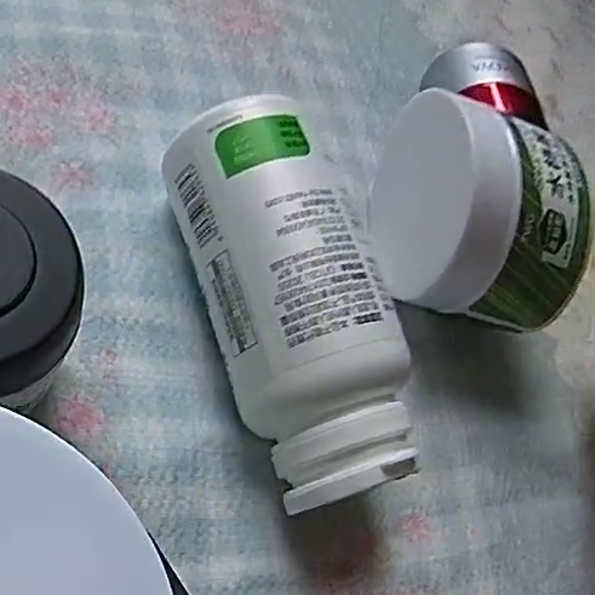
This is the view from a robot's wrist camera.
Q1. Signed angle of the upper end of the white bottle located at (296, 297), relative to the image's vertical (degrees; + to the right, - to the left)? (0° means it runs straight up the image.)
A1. -18

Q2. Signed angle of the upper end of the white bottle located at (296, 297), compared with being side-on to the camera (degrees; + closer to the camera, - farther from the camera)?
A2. -14

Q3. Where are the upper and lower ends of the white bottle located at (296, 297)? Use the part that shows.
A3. (222, 103) and (351, 497)

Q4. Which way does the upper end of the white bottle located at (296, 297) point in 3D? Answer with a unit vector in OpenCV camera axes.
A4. (-0.31, -0.92, 0.22)

